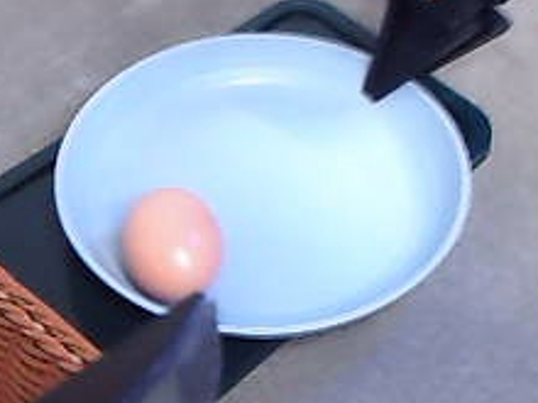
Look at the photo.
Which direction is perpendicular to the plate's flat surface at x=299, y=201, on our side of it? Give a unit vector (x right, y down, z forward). (0.00, -0.60, -0.80)
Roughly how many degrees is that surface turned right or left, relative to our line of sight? Right by 2°
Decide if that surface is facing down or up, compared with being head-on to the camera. Up
